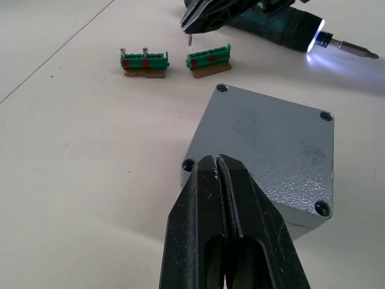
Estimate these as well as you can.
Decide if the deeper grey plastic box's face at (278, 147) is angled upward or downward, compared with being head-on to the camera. upward
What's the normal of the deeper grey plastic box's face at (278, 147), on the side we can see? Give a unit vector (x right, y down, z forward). x=0.04, y=-0.58, z=-0.82
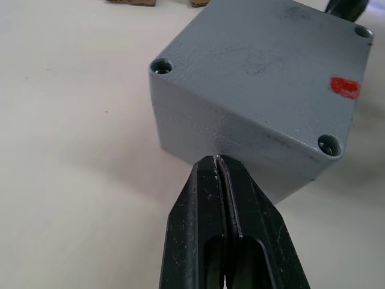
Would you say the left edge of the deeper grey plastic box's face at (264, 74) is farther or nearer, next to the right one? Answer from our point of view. nearer
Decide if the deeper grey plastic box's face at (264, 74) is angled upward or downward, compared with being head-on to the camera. upward
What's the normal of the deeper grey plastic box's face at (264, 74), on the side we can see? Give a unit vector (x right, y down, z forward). x=0.14, y=-0.49, z=-0.86
